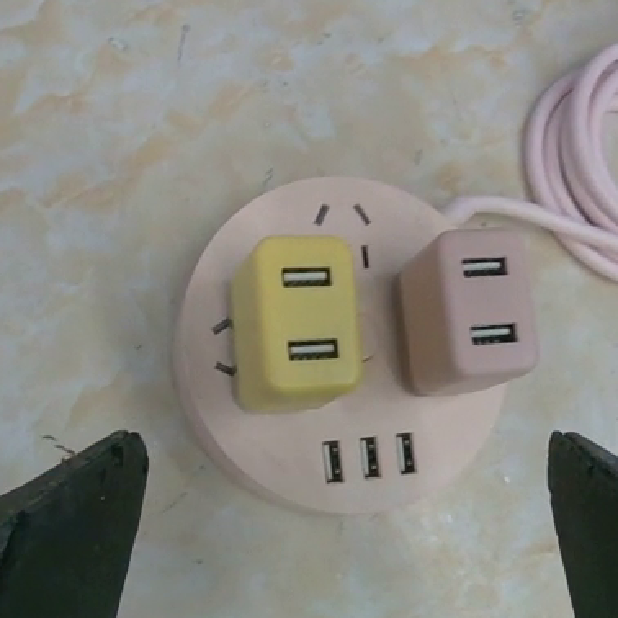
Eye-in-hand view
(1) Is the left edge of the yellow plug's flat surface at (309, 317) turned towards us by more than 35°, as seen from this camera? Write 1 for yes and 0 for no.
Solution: 0
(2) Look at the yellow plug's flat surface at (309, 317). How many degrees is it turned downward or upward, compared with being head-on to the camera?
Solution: 11° up.
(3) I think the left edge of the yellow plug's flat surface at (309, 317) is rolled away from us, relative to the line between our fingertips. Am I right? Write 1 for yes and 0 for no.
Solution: 0
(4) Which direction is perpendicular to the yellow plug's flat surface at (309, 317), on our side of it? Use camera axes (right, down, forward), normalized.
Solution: (0.24, -0.20, -0.95)
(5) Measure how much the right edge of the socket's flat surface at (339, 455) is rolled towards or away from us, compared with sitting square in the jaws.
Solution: 18° away.
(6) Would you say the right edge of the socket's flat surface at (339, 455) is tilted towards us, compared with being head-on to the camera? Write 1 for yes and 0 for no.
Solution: 0
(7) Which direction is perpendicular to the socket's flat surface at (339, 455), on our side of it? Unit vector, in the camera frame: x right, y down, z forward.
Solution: (0.26, -0.24, -0.94)
